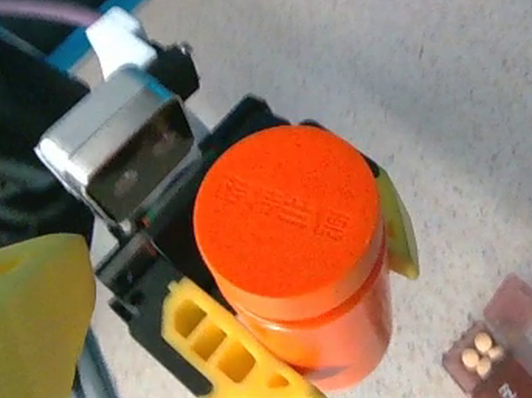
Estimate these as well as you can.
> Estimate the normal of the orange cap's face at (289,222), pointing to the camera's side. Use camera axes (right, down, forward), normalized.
[-0.19, -0.38, -0.90]
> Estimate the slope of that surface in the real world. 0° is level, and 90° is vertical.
19 degrees.
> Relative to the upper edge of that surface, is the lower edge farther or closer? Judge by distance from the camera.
Closer.
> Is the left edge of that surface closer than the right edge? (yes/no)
No.
